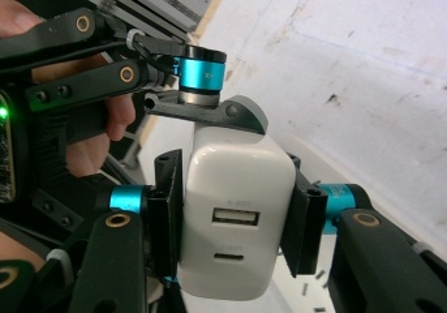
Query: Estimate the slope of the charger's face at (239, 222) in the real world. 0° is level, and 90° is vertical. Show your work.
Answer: Normal (right, down, forward): (0.08, 0.30, -0.95)
Up: (-0.75, -0.28, -0.60)
Result: 65°
